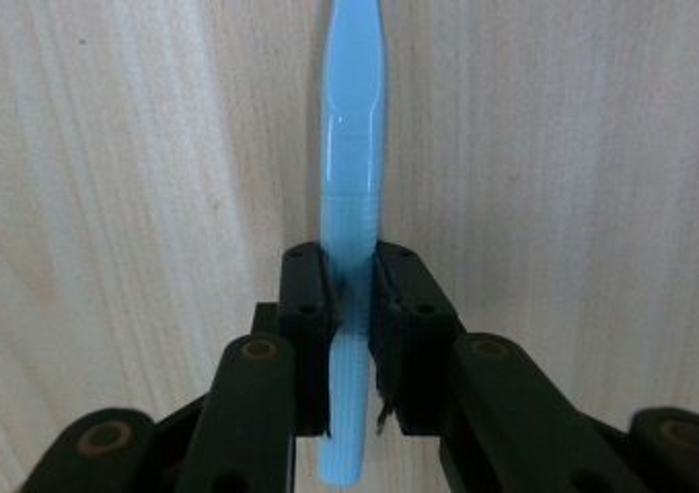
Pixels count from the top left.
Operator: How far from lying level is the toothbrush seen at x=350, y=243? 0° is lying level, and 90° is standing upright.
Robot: 5 degrees
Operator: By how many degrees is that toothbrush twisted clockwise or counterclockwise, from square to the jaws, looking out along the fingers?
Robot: 2 degrees counterclockwise
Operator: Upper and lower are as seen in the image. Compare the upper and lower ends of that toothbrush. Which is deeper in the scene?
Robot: the lower end
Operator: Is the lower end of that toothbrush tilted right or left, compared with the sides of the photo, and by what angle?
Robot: 0 degrees
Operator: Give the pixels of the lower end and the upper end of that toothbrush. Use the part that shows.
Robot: x=351, y=485 and x=349, y=0
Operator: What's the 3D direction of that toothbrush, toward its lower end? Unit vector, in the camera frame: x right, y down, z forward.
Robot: [0.01, 0.95, 0.30]
